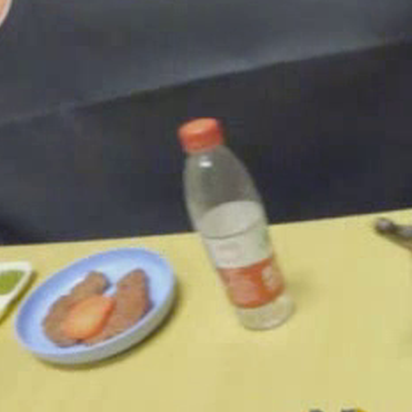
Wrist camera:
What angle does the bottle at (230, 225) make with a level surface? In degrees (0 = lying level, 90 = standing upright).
84 degrees

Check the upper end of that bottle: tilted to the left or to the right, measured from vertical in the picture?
to the left

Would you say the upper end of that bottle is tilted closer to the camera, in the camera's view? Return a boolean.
true

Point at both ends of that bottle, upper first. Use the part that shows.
(193, 121) and (272, 327)

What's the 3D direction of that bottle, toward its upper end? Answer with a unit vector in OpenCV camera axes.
x=-0.30, y=-0.90, z=-0.33

